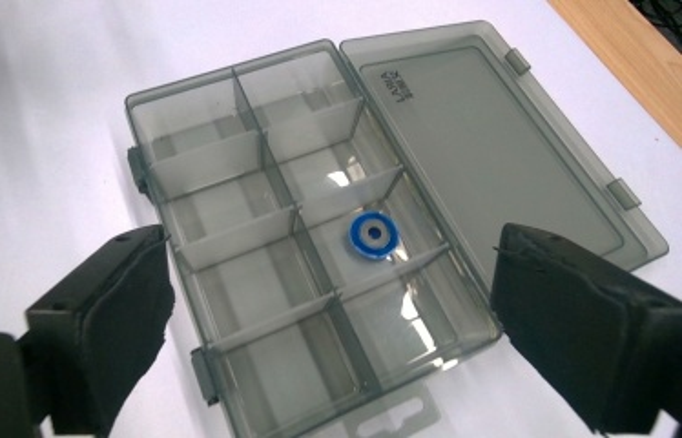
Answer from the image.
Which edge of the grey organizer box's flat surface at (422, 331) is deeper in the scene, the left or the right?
Right.
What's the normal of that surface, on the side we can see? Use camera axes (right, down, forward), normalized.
[0.14, -0.37, -0.92]
